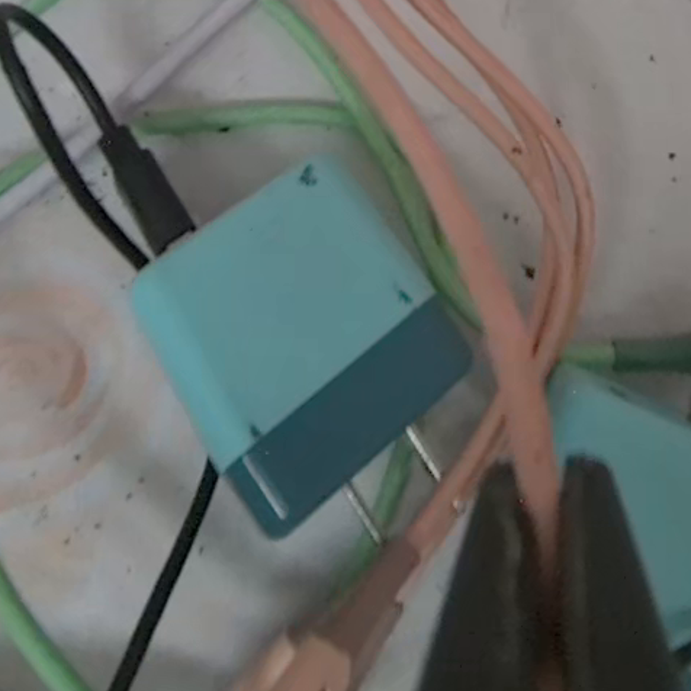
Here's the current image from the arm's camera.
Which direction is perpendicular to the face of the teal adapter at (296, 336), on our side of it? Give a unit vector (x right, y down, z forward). (0.07, -0.15, -0.99)
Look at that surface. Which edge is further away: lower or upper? The upper edge
